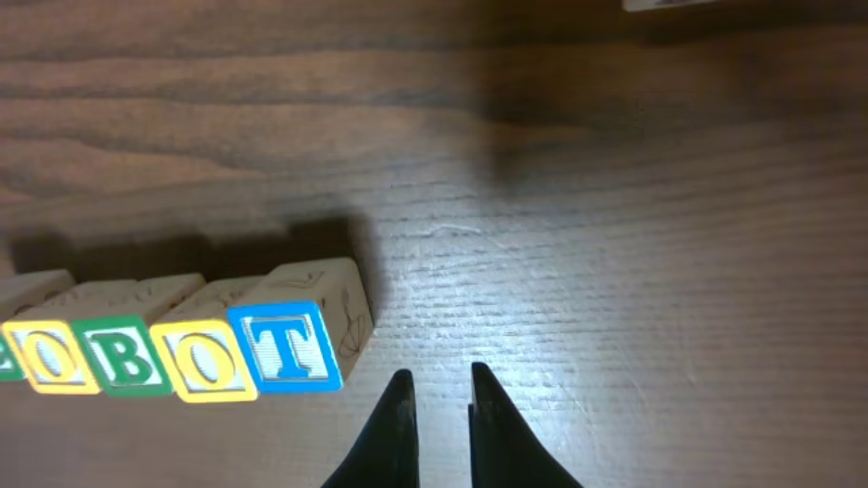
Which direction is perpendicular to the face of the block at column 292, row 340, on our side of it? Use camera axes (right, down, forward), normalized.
x=-0.16, y=0.35, z=-0.92
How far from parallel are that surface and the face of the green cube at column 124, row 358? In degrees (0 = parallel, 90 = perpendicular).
1°.
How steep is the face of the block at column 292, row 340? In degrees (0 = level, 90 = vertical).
2°.
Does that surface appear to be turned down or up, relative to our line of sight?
Down.
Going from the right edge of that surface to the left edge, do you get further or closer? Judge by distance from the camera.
Further.
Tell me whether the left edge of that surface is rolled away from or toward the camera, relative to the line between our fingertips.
Away.
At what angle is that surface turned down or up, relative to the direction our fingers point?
Up by 4°.
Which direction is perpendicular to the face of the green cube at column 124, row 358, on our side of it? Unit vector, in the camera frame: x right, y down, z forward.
x=-0.18, y=0.36, z=-0.92
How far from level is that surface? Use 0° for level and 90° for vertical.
0°.
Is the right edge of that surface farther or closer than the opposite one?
Closer.
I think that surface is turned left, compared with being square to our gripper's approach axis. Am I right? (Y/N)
Y
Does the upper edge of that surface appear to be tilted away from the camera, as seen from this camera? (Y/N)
N
